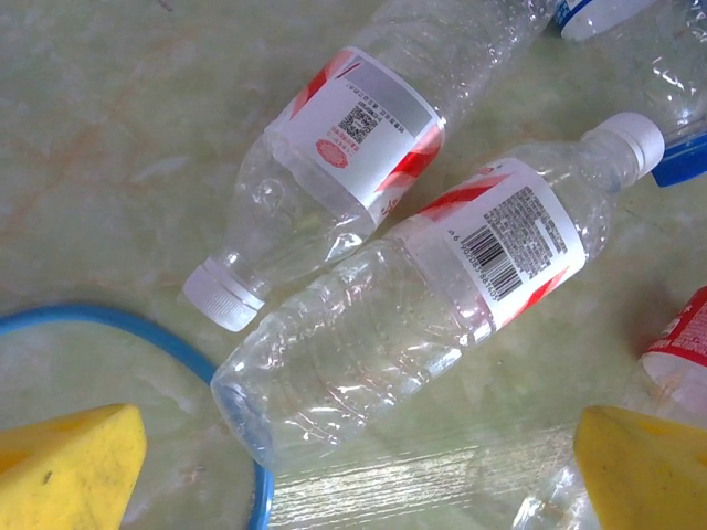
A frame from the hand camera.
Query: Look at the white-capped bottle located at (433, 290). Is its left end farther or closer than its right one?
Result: closer
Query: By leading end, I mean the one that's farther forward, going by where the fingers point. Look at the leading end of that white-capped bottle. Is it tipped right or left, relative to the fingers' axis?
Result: right
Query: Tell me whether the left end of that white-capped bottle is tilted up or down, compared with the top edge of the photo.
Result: down
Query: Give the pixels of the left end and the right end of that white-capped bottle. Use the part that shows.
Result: (238, 439) and (650, 121)
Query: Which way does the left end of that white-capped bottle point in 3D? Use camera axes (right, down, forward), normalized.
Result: [-0.80, 0.60, -0.08]
